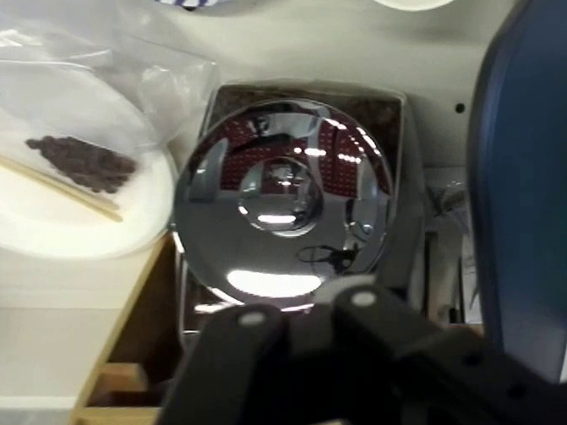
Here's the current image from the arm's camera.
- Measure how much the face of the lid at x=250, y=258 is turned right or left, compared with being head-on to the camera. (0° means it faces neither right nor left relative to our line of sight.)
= left by 4°
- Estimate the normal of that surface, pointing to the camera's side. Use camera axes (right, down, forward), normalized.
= (-0.03, -0.04, -1.00)
